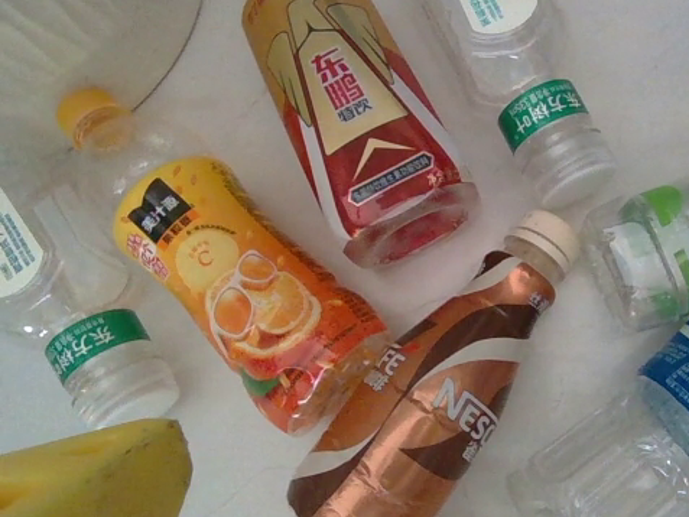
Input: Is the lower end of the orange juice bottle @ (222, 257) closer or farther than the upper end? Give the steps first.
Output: Ends: lower (349, 397); upper (74, 93)
Axis, upper to lower (right, down, forward): [0.64, 0.65, -0.41]
Result: closer
